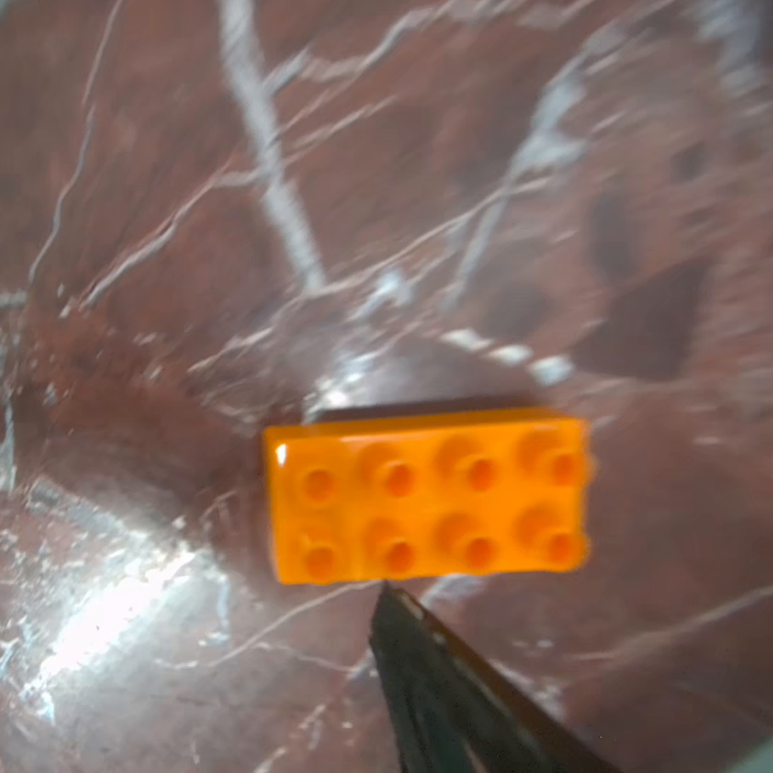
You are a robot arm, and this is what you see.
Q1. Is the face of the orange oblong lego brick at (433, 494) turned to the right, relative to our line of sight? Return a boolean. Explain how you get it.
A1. Normal (right, down, forward): (0.38, 0.17, -0.91)
Result: True

